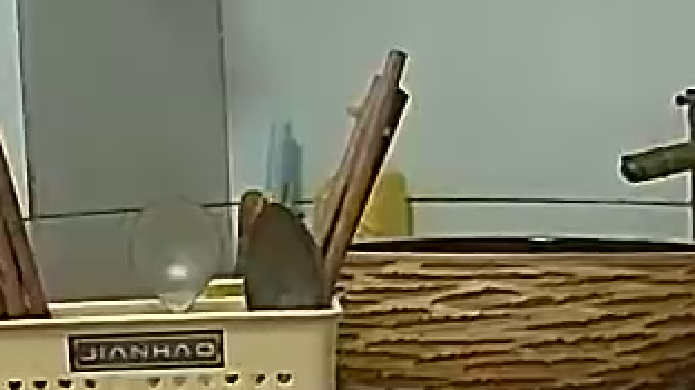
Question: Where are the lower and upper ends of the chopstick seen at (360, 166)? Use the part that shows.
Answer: (319, 282) and (401, 49)

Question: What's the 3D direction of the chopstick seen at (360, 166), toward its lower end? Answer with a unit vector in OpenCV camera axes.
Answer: x=-0.32, y=0.89, z=-0.33

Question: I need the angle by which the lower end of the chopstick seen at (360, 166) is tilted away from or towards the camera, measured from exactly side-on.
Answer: Towards the camera by 21°.

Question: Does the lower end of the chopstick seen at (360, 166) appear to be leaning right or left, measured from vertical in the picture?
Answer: Left.

